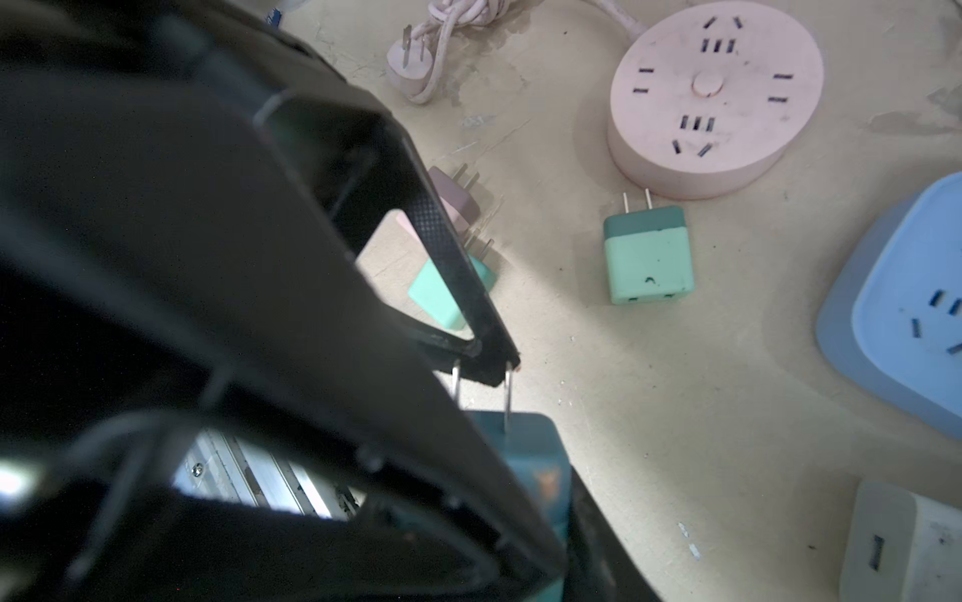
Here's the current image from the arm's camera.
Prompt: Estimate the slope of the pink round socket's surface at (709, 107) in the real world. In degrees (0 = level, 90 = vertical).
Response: 1°.

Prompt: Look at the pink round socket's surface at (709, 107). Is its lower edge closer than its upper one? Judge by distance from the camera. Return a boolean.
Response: True

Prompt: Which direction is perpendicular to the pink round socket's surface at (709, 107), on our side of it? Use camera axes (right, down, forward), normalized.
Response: [-0.30, -0.20, -0.93]

